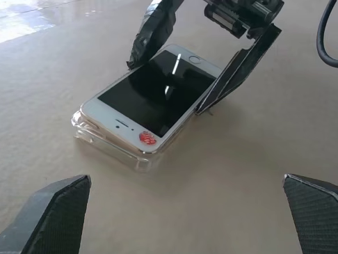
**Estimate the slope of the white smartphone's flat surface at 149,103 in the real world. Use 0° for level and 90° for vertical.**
6°

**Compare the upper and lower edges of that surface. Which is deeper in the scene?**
The upper edge

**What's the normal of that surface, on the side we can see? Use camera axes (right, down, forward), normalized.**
(0.24, -0.67, -0.70)

